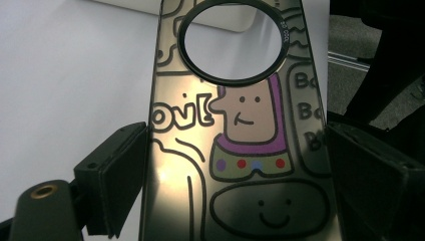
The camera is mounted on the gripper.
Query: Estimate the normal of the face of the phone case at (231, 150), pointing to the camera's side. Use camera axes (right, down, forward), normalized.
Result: [-0.02, -0.33, -0.94]
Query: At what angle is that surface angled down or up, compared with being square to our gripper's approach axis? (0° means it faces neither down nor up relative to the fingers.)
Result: up by 37°
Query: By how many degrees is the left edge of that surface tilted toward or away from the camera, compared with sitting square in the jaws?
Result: away by 1°
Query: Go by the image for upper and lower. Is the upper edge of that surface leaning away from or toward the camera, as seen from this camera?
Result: away
